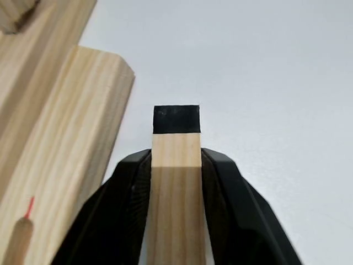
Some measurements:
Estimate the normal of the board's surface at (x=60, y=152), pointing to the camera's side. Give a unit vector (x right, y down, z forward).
(-0.13, -0.35, -0.93)
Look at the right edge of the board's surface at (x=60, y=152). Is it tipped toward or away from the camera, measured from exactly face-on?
toward the camera
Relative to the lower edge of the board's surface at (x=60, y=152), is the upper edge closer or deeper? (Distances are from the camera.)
deeper
